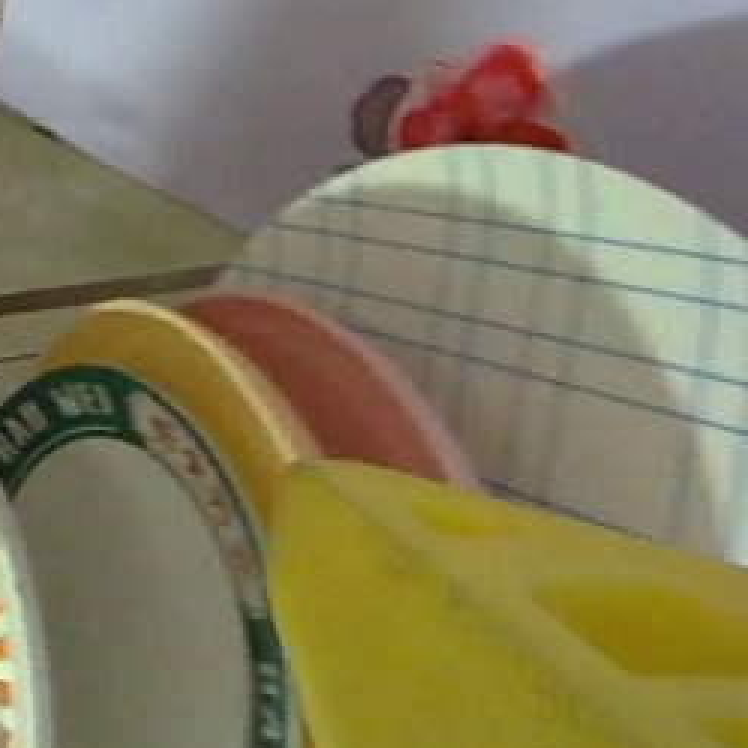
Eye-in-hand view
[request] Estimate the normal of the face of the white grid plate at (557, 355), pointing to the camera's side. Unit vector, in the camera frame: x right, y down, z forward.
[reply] [-0.61, -0.07, -0.79]
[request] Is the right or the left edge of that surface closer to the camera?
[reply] right
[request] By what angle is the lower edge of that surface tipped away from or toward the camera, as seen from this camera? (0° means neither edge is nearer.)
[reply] toward by 5 deg
